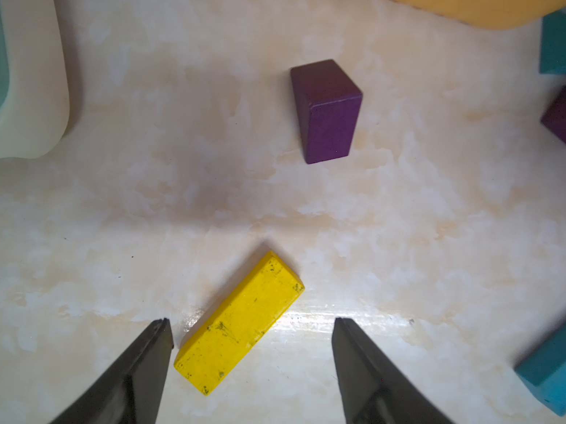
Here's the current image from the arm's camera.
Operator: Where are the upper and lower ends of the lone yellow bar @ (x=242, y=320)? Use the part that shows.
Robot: (x=288, y=266) and (x=186, y=384)
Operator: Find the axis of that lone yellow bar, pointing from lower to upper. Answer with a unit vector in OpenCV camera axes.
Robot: [0.67, -0.74, 0.01]
